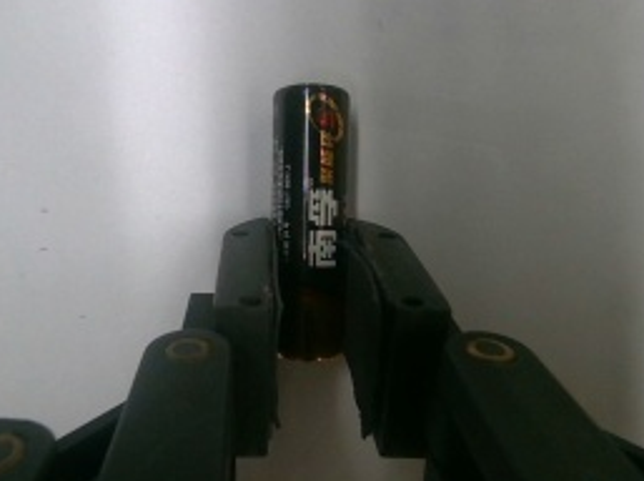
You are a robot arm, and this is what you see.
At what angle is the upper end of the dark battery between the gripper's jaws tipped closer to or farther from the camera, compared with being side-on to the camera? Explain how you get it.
Ends: upper 308,83; lower 312,359
Axis, lower to upper (right, down, forward): [-0.01, -1.00, -0.03]
Result: 0°
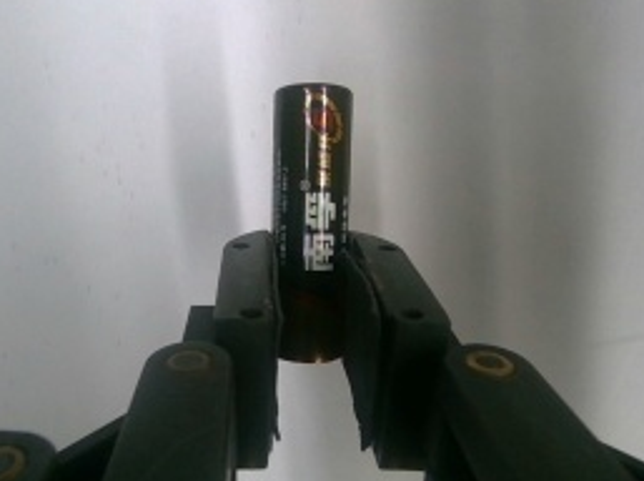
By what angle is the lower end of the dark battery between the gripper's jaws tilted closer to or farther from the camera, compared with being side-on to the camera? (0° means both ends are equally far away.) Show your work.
Ends: lower 308,361; upper 318,83
Axis, upper to lower (right, down, forward): [-0.04, 0.97, 0.23]
Result: Farther by 12°
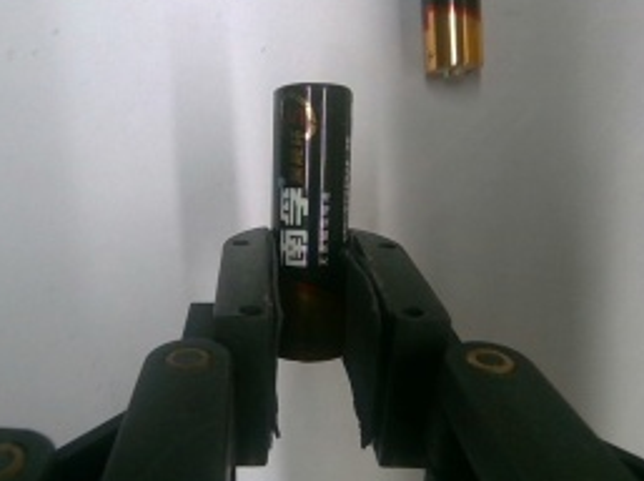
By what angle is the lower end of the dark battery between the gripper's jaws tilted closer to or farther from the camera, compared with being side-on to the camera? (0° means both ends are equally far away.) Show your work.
Ends: lower 312,360; upper 312,83
Axis, upper to lower (right, down, forward): [0.00, 0.94, 0.35]
Result: Farther by 20°
